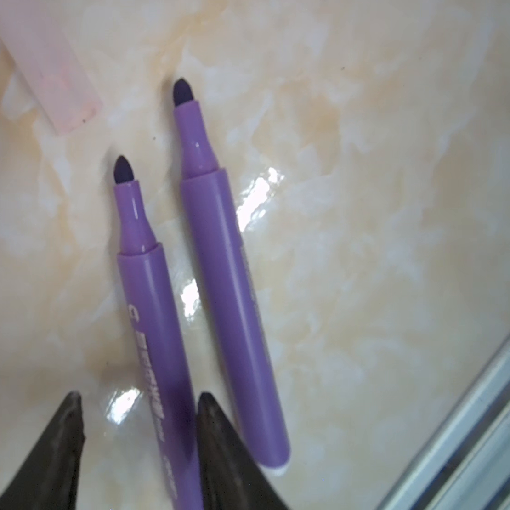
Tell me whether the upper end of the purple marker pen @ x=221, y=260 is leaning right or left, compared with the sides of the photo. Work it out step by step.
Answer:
Ends: upper x=178, y=79; lower x=272, y=472
Result: Left.
